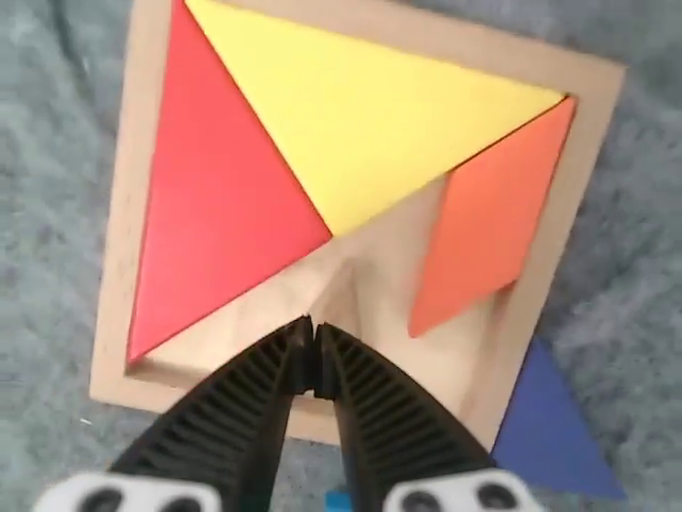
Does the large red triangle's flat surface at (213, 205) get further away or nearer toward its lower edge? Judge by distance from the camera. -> Further away
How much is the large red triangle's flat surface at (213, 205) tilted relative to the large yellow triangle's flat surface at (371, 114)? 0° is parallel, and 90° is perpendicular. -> 2 degrees
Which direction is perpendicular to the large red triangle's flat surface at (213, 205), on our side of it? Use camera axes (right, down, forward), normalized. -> (0.01, 0.26, -0.97)
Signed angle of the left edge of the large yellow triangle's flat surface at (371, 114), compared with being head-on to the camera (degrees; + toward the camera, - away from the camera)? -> 6
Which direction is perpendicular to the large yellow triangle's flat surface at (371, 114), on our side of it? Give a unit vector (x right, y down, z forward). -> (0.05, 0.28, -0.96)
